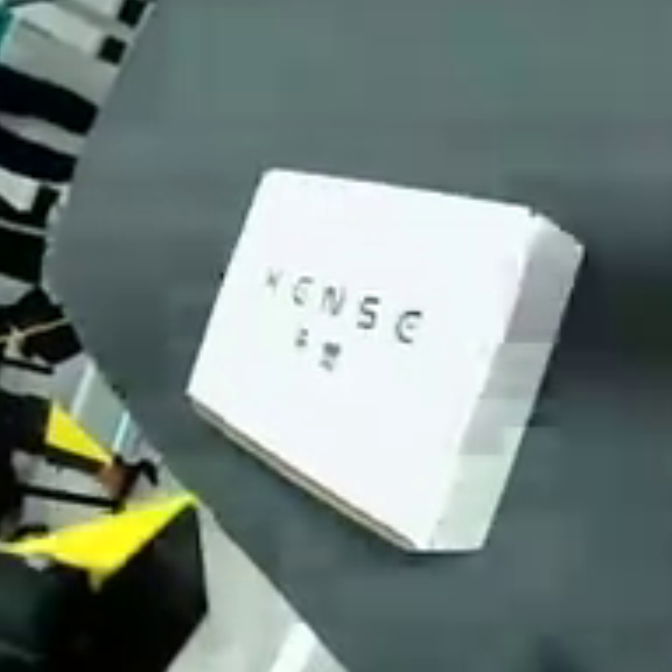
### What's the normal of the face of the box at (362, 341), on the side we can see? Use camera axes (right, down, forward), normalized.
x=-0.72, y=-0.23, z=-0.66

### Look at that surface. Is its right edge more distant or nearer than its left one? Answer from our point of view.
Nearer

